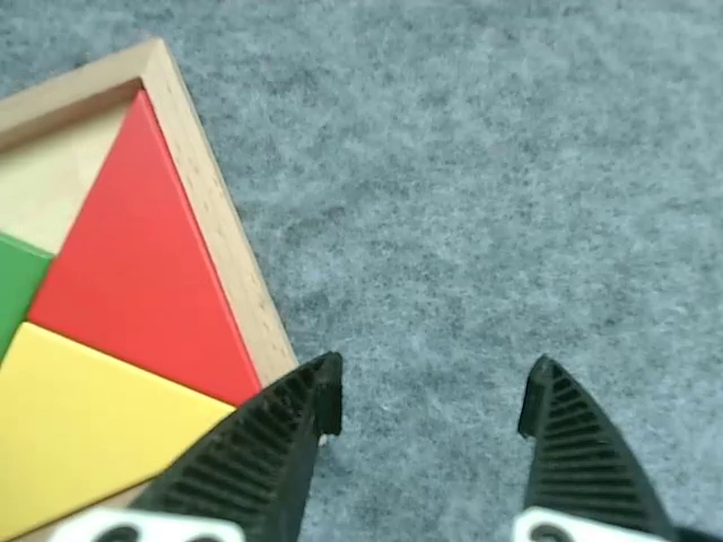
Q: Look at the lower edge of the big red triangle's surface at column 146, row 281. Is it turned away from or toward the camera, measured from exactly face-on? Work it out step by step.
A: Normal (right, down, forward): (-0.02, -0.16, -0.99)
Result: Toward.
